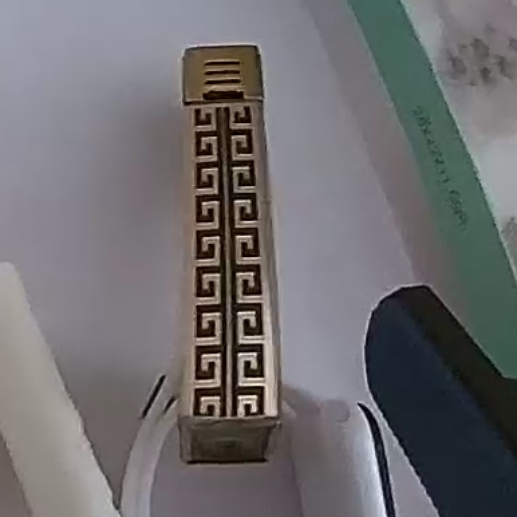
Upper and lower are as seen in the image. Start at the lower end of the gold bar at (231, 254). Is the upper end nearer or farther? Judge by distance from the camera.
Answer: farther
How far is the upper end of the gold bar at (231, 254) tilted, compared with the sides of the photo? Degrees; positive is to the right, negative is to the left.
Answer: 0
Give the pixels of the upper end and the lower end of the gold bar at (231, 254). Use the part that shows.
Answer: (225, 45) and (227, 463)
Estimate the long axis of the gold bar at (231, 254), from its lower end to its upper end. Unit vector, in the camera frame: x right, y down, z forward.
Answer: [-0.04, -0.86, 0.51]
